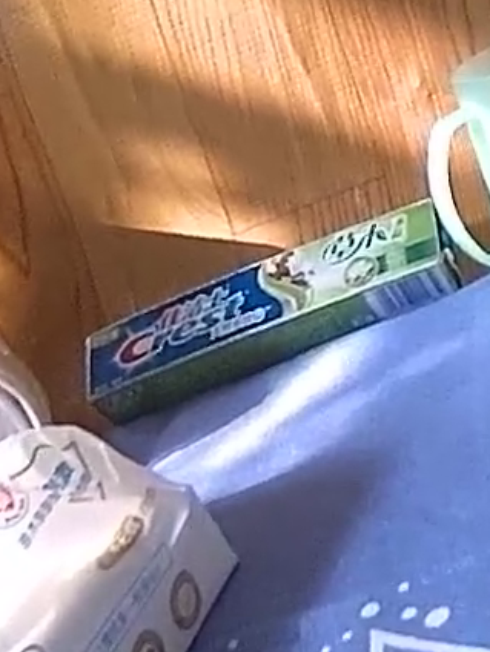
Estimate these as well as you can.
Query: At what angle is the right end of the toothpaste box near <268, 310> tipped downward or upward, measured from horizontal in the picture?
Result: Upward by 22 degrees
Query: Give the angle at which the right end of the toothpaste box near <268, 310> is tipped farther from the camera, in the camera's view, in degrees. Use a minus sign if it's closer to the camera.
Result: -18
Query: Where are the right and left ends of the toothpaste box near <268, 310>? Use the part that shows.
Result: <457, 237> and <84, 390>
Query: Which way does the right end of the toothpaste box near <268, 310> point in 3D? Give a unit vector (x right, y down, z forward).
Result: [0.89, -0.33, -0.32]
